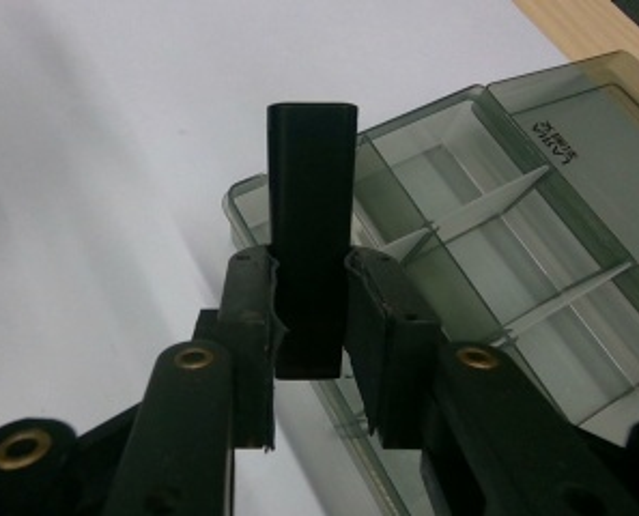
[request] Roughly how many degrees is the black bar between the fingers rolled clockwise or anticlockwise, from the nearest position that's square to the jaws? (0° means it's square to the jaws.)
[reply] 3° anticlockwise.
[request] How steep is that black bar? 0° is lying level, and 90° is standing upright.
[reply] 42°.
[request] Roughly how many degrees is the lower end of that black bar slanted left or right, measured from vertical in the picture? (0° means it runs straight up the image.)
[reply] 1° right.
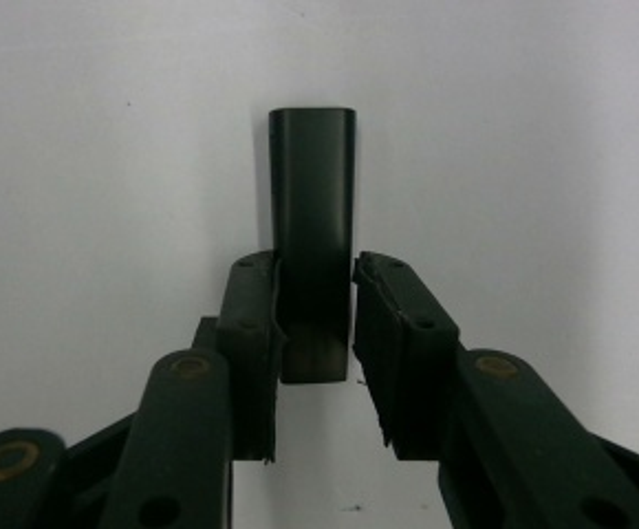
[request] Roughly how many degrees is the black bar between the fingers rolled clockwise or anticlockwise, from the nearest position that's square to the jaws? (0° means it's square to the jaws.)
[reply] 3° anticlockwise.
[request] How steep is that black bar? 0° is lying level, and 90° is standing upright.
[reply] 3°.
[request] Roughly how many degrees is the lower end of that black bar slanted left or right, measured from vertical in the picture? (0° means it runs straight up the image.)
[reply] 2° right.
